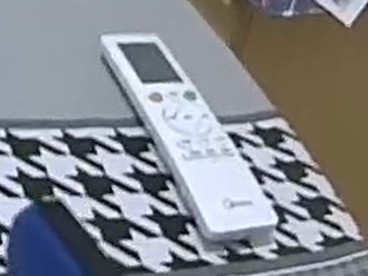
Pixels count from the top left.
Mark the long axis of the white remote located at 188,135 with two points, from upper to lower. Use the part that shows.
116,25 and 254,247

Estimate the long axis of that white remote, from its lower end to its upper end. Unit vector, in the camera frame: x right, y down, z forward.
[-0.43, -0.63, 0.64]

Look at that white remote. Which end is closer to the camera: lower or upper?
The lower end

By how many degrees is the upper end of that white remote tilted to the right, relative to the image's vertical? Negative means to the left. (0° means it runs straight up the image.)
-32

